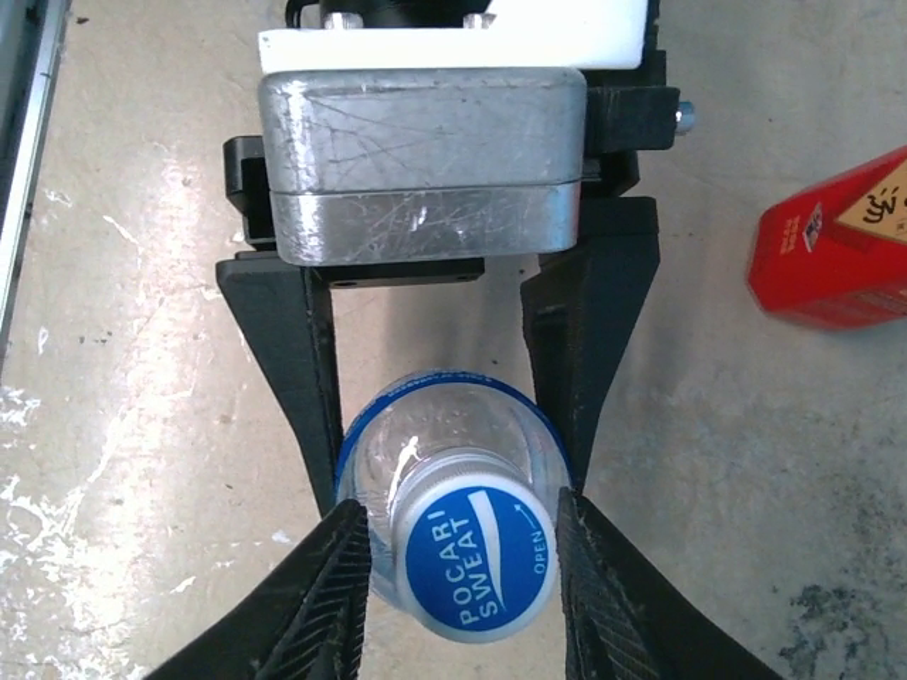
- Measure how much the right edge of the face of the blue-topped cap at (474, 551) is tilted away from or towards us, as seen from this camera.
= 8° away
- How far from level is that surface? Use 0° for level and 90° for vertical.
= 5°
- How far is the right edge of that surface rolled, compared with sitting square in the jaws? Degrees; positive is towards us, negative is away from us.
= -7
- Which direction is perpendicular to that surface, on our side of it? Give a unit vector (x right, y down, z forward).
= x=0.10, y=-0.01, z=-0.99
